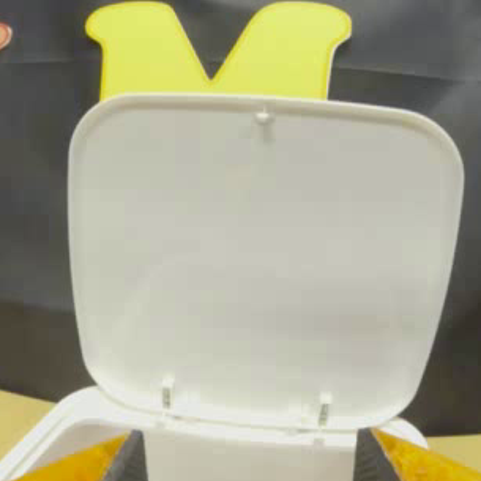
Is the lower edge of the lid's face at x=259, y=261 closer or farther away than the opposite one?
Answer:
Farther away
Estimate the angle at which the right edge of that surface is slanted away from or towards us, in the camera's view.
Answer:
5° towards us
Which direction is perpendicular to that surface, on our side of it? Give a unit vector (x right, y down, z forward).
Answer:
x=-0.12, y=0.28, z=-0.95
